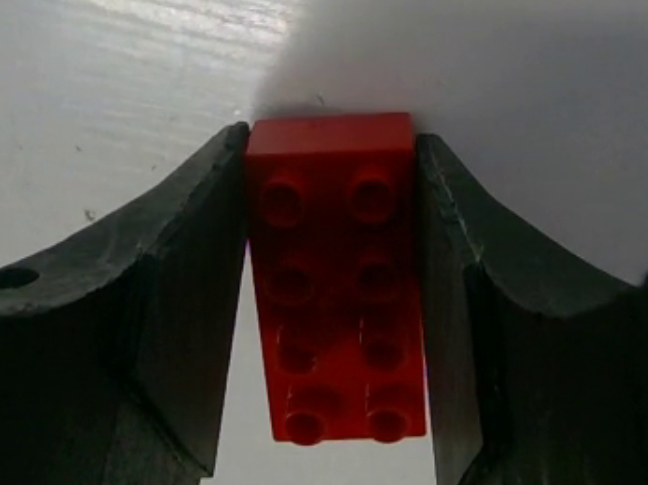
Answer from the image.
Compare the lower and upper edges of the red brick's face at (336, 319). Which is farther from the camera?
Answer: Lower.
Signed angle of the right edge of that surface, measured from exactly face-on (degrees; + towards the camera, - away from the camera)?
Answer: 6
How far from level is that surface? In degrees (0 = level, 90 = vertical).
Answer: 7°.
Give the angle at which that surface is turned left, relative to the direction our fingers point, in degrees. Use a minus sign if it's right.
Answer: 3
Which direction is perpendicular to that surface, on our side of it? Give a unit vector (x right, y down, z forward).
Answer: (-0.10, 0.52, -0.85)
